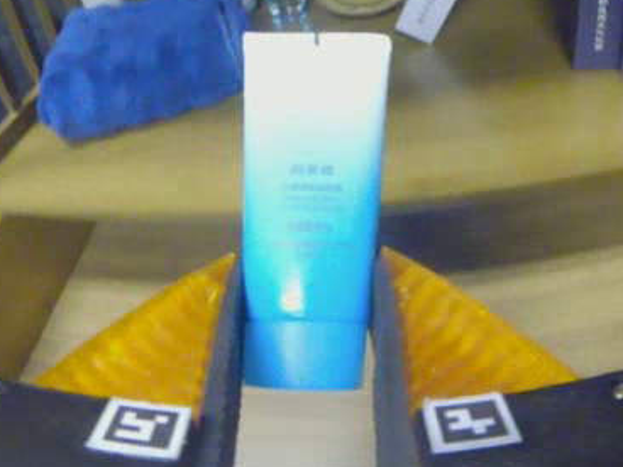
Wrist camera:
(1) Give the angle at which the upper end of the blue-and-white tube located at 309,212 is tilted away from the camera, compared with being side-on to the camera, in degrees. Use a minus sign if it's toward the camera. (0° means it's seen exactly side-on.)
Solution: -6
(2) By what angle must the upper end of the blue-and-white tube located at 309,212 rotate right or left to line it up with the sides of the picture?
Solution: turn it 2° left
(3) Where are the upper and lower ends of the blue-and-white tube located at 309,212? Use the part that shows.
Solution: 316,31 and 303,391
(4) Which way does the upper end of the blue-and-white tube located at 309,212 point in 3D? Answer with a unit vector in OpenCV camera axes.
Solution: (0.03, -0.99, -0.13)
